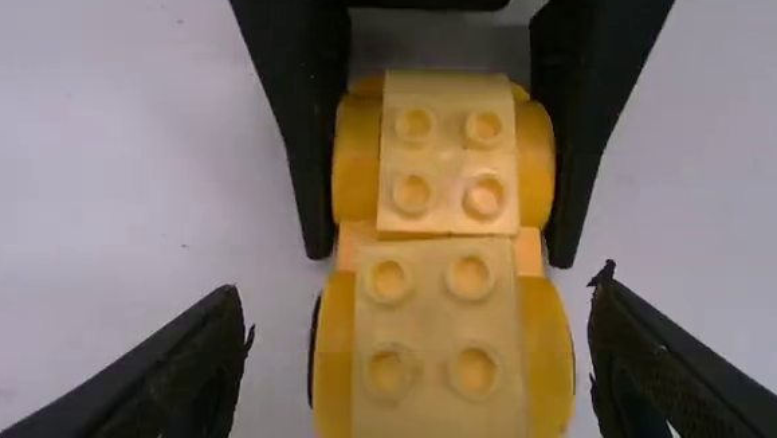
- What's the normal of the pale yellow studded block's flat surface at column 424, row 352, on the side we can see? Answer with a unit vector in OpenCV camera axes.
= x=-0.04, y=-0.18, z=-0.98
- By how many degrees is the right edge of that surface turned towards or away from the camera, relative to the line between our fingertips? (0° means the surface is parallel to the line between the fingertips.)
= 1° away from the camera
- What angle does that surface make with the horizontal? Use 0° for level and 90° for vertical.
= 3°
